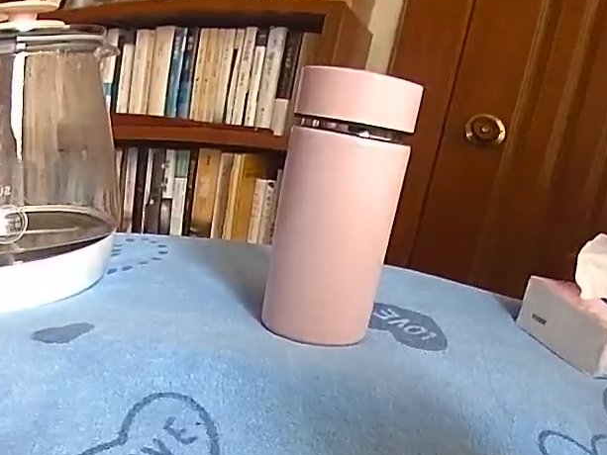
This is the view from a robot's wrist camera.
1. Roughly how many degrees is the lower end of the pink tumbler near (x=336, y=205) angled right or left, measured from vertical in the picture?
left by 12°
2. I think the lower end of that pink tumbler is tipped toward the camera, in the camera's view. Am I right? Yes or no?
no
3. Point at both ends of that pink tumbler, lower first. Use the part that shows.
(x=307, y=343) and (x=367, y=71)
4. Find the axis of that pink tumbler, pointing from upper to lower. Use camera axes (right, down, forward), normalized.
[-0.17, 0.96, 0.20]
